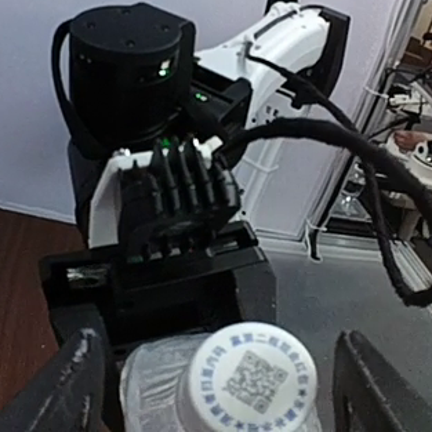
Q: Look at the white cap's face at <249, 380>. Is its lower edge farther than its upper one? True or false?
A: false
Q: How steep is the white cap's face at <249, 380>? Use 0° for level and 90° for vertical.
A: 30 deg
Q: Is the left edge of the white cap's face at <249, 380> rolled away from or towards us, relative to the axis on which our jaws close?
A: towards
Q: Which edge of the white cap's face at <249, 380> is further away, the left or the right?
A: right
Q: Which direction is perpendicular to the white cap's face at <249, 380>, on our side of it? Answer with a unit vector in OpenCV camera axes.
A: x=0.16, y=-0.46, z=-0.87
